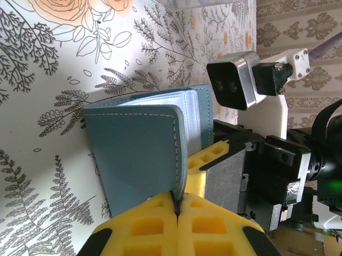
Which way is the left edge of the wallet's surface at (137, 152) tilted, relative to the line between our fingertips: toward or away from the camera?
away from the camera
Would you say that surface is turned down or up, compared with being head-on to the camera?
down
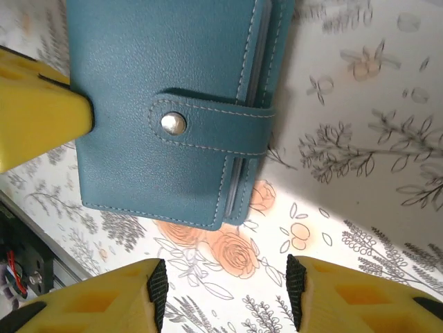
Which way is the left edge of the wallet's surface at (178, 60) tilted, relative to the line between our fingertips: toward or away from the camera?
away from the camera
